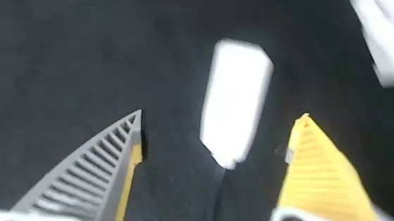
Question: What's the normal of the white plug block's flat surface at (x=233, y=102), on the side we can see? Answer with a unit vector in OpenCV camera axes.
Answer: [-0.11, 0.16, -0.98]

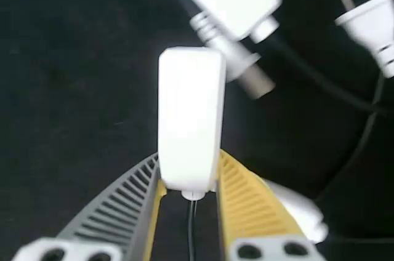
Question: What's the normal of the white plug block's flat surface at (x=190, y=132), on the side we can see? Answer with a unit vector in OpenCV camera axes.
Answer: [-0.09, 0.33, -0.94]

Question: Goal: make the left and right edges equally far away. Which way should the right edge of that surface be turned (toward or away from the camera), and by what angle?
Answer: Turn it 7° away from the camera.

